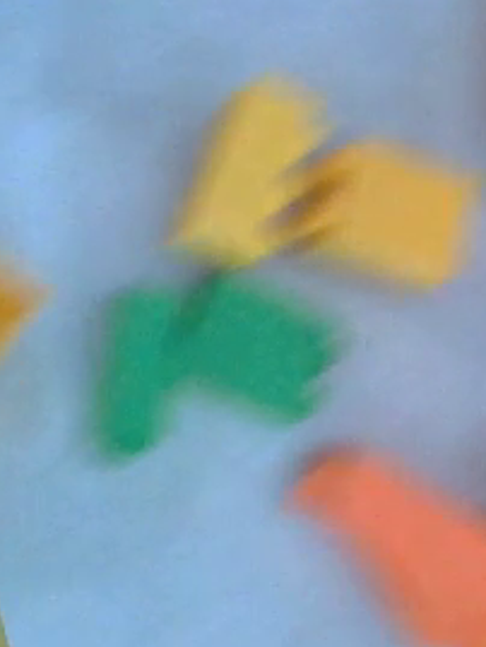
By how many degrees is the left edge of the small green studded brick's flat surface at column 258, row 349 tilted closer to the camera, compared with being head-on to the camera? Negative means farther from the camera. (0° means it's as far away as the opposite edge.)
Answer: 15
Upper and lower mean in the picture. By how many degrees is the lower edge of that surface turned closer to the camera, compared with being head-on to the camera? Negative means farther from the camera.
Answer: 1
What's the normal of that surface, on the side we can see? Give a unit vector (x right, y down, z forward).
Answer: [0.25, -0.05, -0.97]
